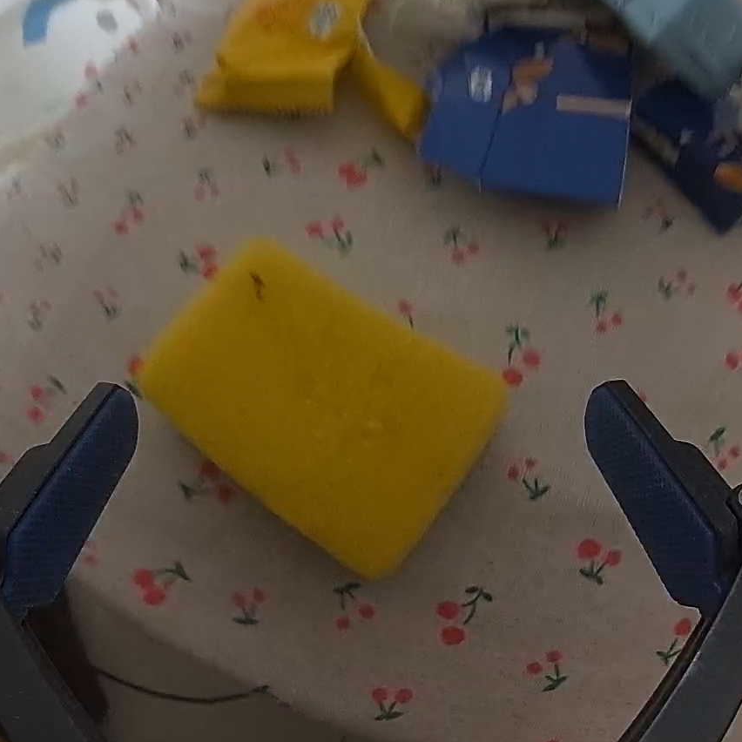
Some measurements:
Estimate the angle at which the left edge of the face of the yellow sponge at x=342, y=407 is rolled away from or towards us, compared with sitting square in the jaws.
away by 5 degrees
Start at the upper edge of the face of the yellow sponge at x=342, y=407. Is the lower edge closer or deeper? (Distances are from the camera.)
closer
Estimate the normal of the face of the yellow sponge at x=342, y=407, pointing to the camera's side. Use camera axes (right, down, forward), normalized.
(-0.08, -0.27, -0.96)
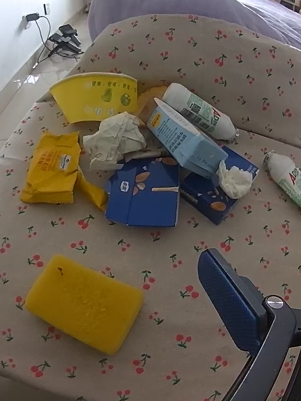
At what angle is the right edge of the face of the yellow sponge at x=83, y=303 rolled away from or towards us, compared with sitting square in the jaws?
towards by 6 degrees
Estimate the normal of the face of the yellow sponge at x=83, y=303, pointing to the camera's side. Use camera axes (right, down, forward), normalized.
(0.07, -0.54, -0.84)
